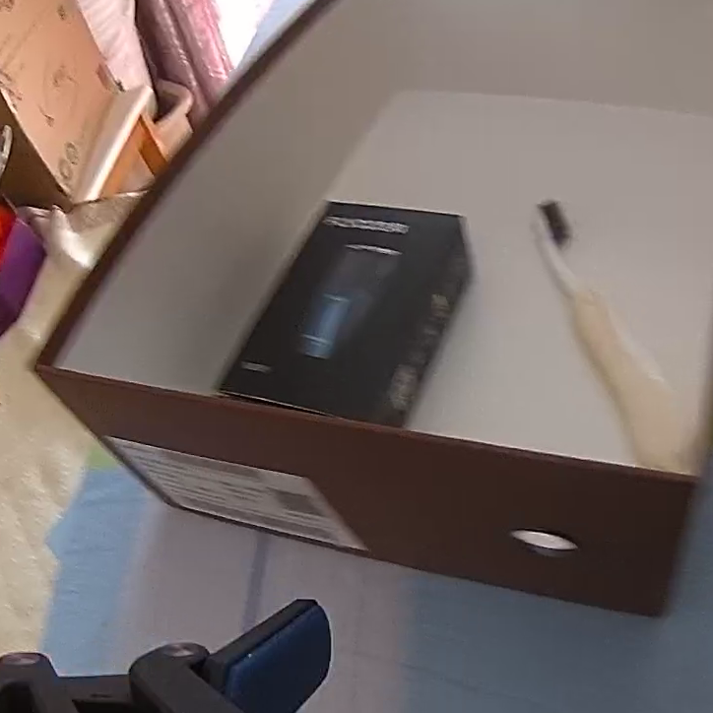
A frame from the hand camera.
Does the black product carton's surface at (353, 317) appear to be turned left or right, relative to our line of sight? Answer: Left
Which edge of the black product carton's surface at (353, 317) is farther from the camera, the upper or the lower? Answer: The upper edge
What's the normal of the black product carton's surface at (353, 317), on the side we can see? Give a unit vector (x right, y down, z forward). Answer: x=-0.25, y=-0.59, z=-0.77
